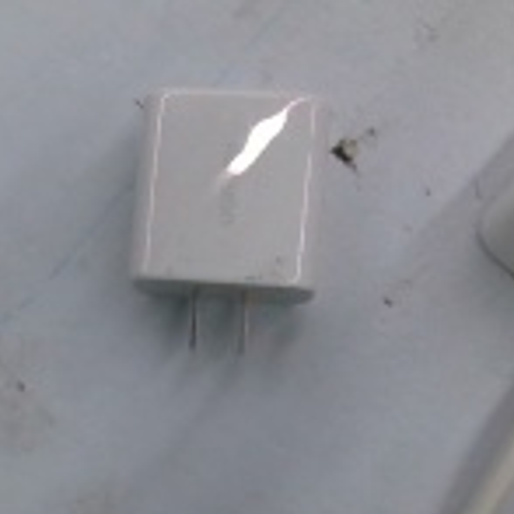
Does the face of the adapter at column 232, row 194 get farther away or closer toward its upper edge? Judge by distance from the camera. Farther away.
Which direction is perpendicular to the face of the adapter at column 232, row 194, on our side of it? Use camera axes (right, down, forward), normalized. x=0.02, y=-0.22, z=-0.98
